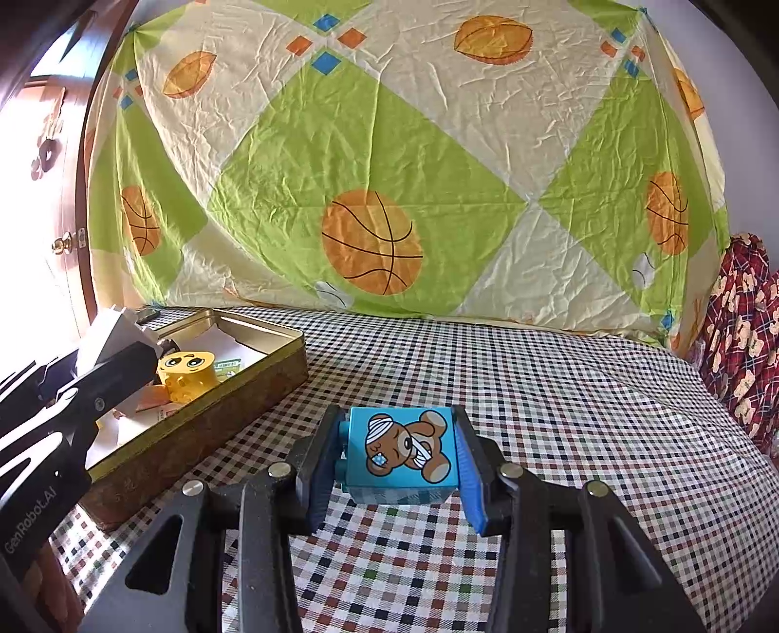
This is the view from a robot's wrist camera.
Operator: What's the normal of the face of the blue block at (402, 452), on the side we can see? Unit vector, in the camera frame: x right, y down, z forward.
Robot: [-0.02, -0.72, -0.69]
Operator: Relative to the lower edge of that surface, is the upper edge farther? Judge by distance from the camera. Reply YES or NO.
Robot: YES
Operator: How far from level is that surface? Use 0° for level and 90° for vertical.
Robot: 24°.
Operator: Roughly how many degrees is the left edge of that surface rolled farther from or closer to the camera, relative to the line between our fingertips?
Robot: 1° farther from the camera.
